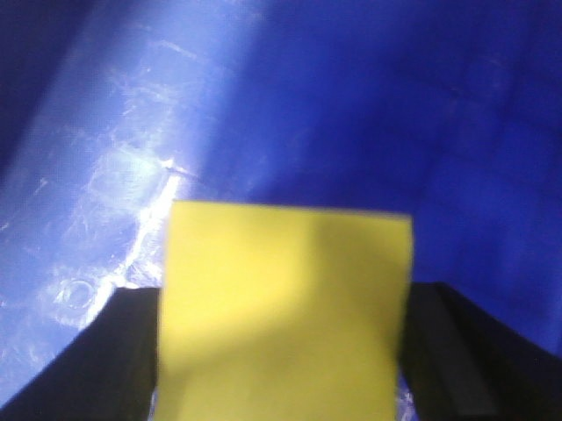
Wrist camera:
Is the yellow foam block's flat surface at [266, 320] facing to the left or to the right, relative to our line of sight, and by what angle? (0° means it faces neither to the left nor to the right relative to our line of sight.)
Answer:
To the right by 4 deg
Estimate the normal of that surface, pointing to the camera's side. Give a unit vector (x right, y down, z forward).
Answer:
(0.11, -0.10, -0.99)
